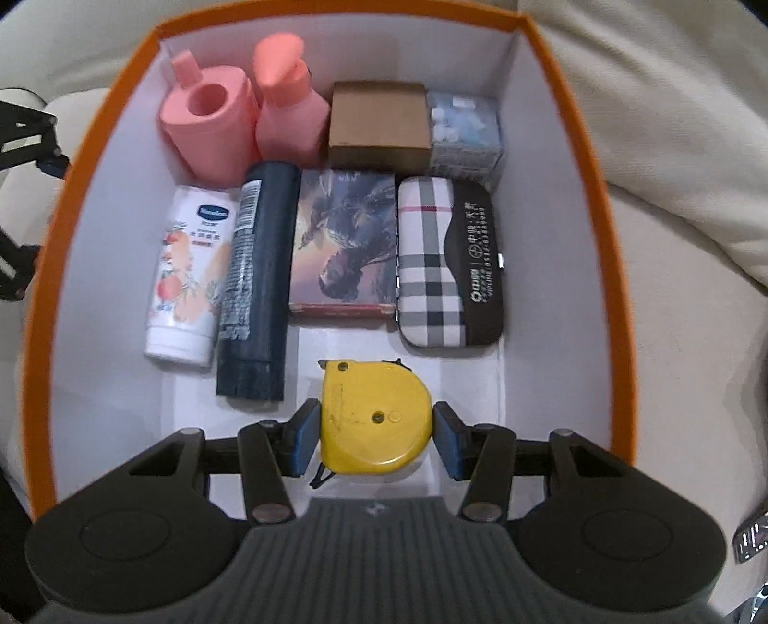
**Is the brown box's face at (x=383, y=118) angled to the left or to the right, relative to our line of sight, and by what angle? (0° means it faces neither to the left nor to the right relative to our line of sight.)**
4° to the right

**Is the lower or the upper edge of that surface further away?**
the upper edge

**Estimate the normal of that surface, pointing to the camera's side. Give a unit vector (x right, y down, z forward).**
x=0.06, y=-0.12, z=-0.99

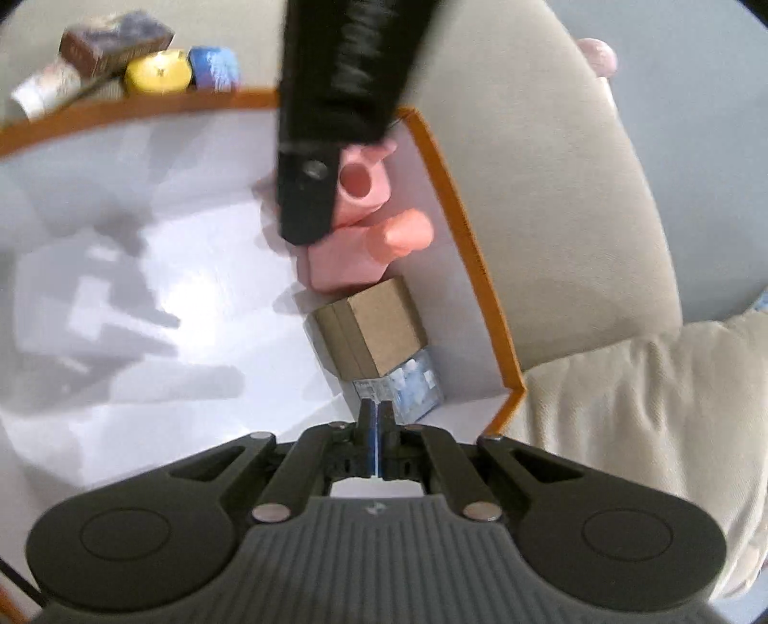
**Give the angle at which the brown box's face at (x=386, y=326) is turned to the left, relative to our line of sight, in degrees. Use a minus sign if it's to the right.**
-34

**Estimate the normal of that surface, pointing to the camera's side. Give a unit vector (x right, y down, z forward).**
x=0.55, y=-0.16, z=-0.82

